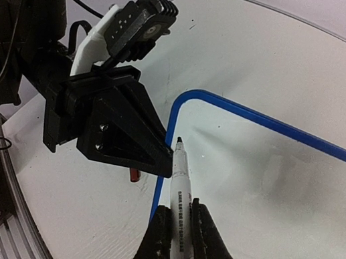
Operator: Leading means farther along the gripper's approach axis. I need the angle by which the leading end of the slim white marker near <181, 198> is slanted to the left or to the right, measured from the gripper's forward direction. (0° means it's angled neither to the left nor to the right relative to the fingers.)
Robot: 0 degrees
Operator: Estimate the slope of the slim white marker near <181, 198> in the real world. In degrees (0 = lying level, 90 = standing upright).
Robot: 27 degrees
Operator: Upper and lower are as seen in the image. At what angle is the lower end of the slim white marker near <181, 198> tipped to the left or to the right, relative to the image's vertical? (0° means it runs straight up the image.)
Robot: to the right by 1 degree
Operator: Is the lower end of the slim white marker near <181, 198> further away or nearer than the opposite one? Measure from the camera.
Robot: nearer
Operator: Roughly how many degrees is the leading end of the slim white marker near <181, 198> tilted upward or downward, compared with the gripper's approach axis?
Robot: downward by 3 degrees
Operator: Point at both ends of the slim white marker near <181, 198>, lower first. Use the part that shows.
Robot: <182, 258> and <179, 137>
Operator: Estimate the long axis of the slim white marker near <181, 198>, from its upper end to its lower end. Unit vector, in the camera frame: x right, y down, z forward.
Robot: [-0.02, 0.51, -0.86]
